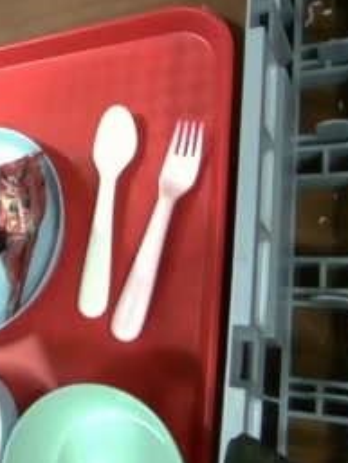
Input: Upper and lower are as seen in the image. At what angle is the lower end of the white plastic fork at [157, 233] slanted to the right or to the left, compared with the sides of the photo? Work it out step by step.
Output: Ends: lower [119, 340]; upper [196, 122]
Result: to the left by 19 degrees
